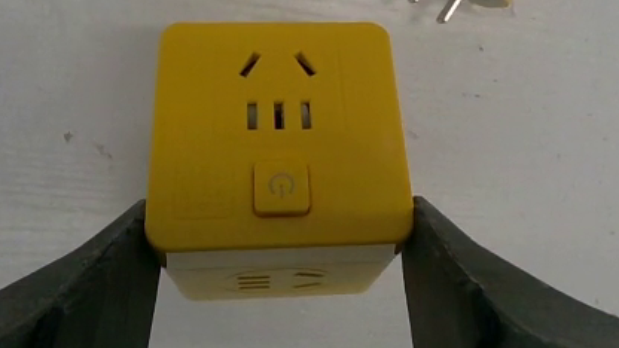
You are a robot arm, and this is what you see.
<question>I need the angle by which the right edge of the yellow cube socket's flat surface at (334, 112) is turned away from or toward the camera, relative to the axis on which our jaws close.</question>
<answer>Away from the camera by 5°</answer>
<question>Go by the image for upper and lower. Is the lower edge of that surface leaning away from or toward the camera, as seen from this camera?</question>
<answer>Toward the camera</answer>
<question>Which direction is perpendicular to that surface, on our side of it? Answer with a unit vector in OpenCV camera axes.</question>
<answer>x=0.09, y=-0.31, z=-0.94</answer>
